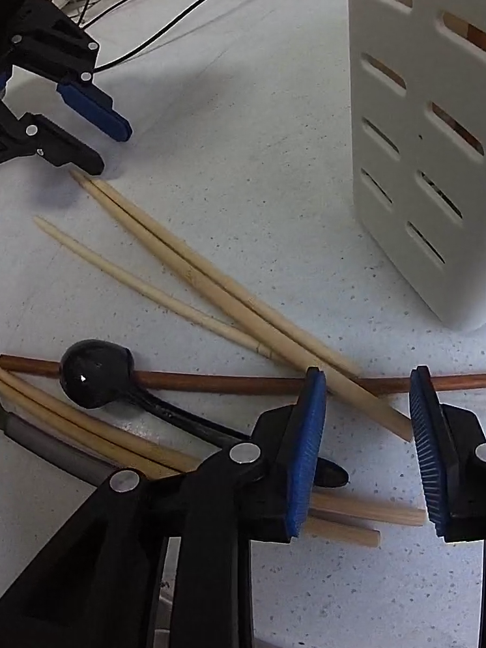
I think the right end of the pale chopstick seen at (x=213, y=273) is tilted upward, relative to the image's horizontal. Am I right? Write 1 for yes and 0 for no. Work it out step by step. Ends: right (x=358, y=375); left (x=77, y=163)
Result: 0
